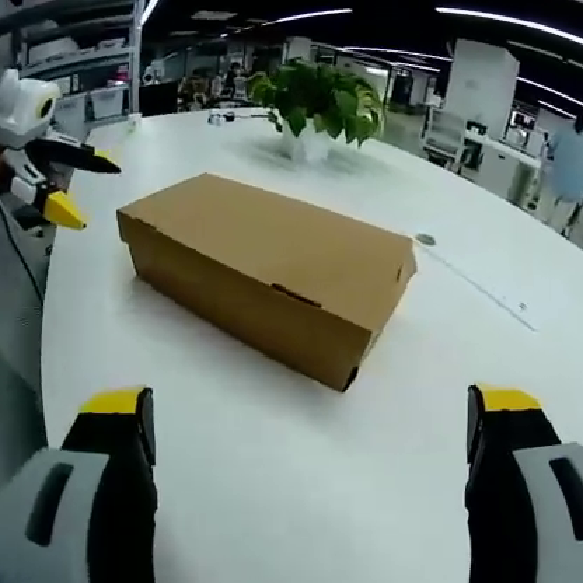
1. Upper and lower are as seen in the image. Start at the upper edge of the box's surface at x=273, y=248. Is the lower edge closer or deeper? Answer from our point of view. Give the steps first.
Normal (right, down, forward): x=0.08, y=-0.75, z=-0.66
Result: Closer
